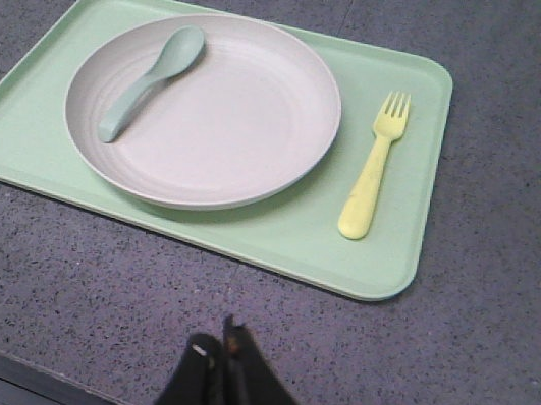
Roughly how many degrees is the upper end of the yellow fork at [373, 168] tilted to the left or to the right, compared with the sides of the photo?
21° right
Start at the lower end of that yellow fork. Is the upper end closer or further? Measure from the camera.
Further
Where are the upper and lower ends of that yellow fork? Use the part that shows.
[402, 92] and [347, 238]
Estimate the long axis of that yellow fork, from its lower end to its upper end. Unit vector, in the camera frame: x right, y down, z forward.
[0.36, -0.71, 0.61]
